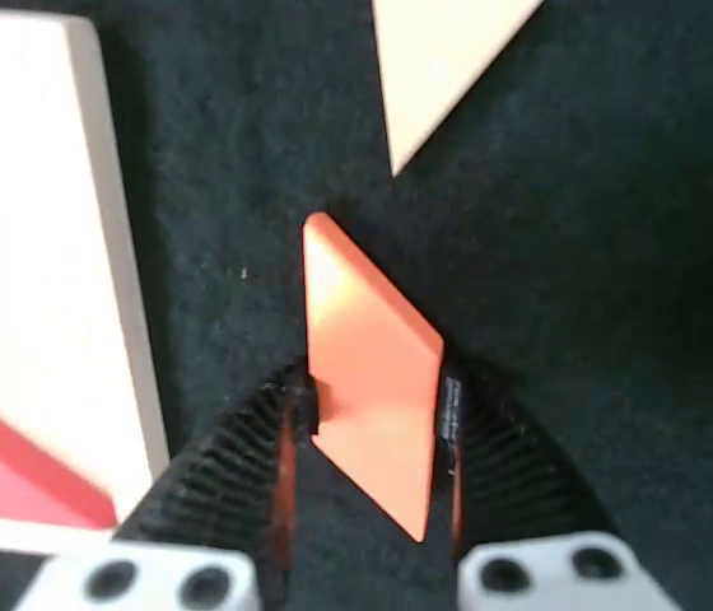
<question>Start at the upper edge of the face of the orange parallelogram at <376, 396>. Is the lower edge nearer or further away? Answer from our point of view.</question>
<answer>further away</answer>
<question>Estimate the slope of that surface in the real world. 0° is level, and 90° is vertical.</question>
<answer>7°</answer>
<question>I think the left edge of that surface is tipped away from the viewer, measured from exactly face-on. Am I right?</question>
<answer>yes</answer>
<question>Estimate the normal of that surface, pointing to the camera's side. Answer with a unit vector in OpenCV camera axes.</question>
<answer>[-0.23, 0.52, -0.83]</answer>
